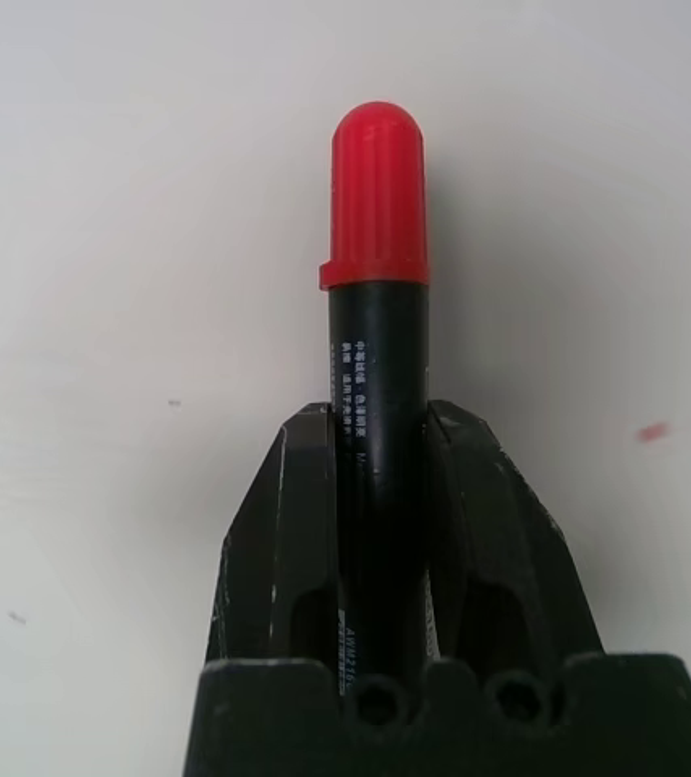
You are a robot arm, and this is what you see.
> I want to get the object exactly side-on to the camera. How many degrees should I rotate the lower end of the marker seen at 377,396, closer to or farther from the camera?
turn it 4° farther from the camera
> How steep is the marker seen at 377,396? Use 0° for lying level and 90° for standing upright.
3°
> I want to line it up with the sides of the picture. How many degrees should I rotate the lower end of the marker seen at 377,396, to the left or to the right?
turn it 1° left
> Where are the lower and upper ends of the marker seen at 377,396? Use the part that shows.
380,693 and 374,103
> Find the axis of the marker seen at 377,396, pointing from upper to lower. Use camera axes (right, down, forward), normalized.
x=0.01, y=1.00, z=-0.08
